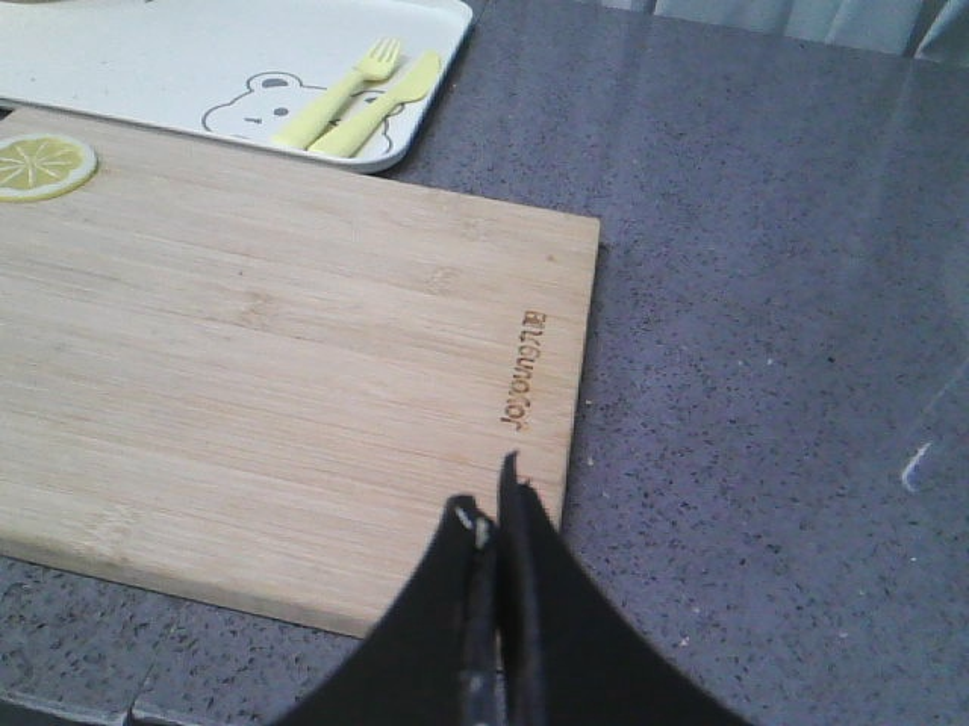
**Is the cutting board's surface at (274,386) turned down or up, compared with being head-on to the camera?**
Up

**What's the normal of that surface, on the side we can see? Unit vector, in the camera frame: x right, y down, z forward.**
[0.10, -0.69, -0.72]

